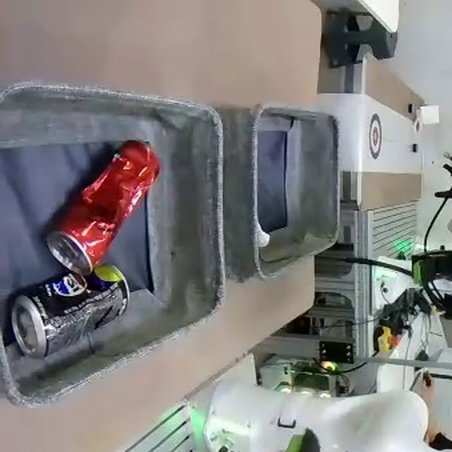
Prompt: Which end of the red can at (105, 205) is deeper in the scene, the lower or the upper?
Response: The upper end.

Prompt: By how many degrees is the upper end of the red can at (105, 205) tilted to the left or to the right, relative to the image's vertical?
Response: To the right by 38 degrees.

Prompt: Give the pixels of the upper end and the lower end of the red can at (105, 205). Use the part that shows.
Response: (152, 148) and (62, 264)

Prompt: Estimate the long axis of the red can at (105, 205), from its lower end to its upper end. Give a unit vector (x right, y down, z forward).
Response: [0.43, -0.69, 0.59]

